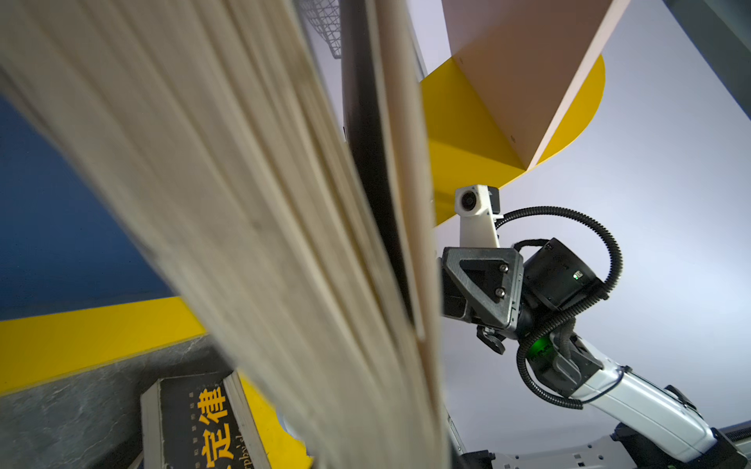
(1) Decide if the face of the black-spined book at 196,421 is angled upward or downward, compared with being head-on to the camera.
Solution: Up.
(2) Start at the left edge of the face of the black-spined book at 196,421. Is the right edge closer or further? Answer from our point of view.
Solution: Further.
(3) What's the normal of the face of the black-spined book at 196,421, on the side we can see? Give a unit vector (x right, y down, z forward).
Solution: [0.83, -0.53, -0.15]
